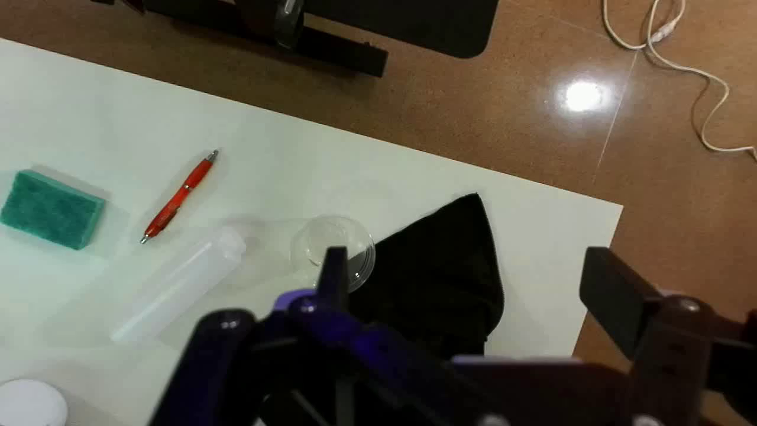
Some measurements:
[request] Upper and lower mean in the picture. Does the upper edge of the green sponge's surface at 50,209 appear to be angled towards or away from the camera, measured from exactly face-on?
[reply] Towards
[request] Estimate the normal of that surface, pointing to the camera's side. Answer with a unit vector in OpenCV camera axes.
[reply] x=0.26, y=0.20, z=-0.95
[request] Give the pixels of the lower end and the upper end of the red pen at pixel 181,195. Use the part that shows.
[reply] 142,244 and 217,149
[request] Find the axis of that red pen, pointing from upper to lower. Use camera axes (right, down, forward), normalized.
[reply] x=-0.62, y=0.78, z=0.01
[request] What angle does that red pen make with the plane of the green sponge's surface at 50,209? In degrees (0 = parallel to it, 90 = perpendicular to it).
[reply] 1°
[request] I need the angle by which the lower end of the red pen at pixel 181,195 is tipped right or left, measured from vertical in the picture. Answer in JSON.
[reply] {"direction": "left", "degrees": 38}
